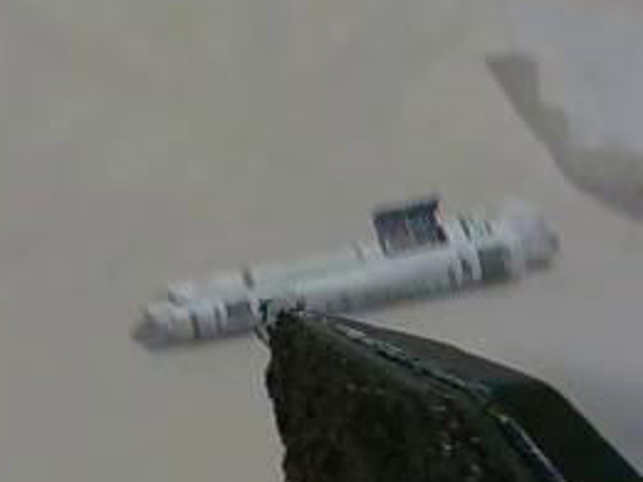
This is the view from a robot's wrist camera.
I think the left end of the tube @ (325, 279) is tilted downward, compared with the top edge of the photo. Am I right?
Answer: yes
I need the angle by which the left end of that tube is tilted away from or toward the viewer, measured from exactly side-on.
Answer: 11° toward
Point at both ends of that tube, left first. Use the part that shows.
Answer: (130, 325) and (553, 226)
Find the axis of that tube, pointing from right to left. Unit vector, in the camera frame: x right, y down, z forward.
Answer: [-0.95, 0.25, -0.18]
